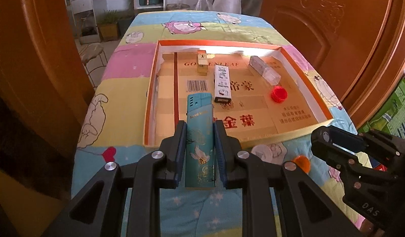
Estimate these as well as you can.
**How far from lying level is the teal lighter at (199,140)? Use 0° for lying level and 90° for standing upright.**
12°

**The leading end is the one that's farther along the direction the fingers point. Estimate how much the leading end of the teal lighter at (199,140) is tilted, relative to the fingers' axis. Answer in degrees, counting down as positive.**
-41

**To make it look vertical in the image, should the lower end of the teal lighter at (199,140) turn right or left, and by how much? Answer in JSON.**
{"turn": "left", "degrees": 2}

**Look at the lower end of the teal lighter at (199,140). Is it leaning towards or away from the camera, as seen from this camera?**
towards

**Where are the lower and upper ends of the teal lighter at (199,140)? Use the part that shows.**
(201,188) and (197,92)

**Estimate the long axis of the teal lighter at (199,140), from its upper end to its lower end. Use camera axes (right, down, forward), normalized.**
x=0.05, y=0.93, z=-0.37

